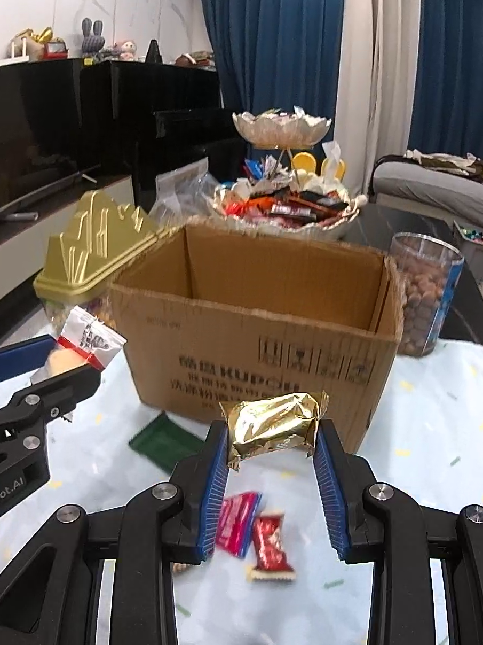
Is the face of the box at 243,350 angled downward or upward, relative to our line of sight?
down

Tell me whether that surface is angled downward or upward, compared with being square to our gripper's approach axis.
down

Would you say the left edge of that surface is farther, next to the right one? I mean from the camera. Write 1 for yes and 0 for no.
1

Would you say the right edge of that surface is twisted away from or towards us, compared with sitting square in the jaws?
towards

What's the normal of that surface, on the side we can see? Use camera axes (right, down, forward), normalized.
(-0.35, 0.57, -0.74)

